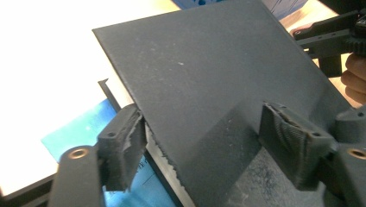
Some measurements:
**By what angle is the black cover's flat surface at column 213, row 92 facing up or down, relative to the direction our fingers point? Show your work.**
Normal (right, down, forward): (0.28, -0.39, -0.88)
Fingers: (0.00, -0.32, 0.95)
Result: Up by 42°.

